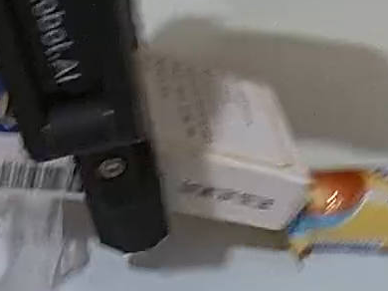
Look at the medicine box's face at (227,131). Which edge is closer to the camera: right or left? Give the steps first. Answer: Normal (right, down, forward): [0.29, -0.82, -0.50]
Result: Left.
